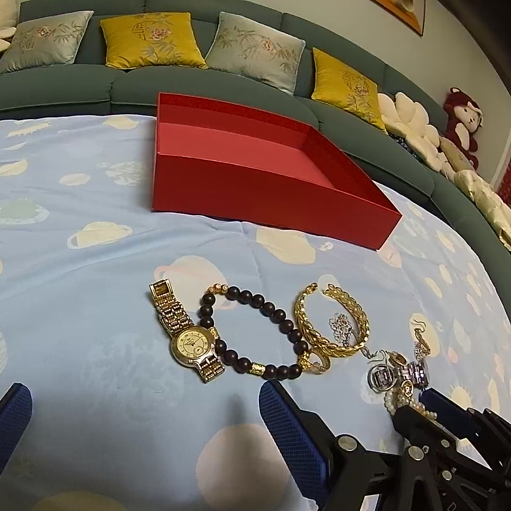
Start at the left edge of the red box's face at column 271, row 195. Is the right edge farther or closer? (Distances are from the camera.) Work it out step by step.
Normal (right, down, forward): x=0.20, y=0.71, z=-0.67
Result: Farther
